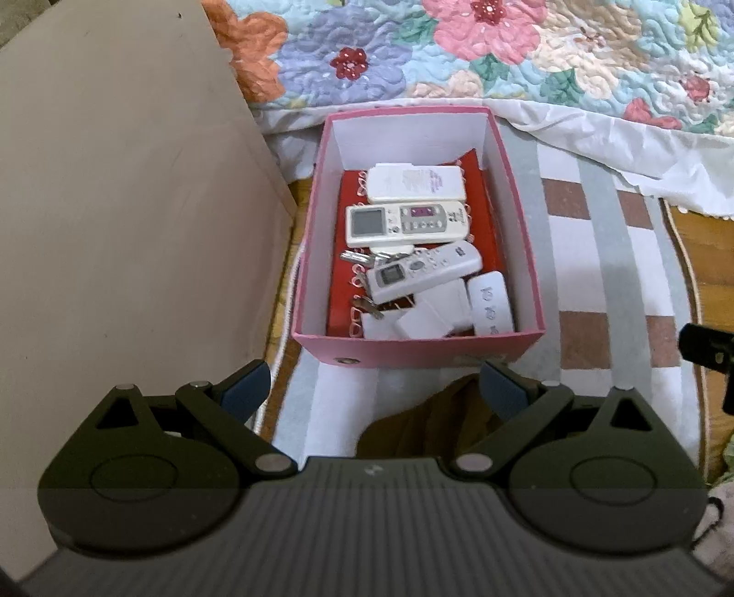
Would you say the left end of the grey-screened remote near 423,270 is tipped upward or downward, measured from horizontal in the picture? Down.
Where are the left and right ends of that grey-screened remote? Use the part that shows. 368,290 and 479,250
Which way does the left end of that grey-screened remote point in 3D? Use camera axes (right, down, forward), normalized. (-0.94, 0.34, 0.03)
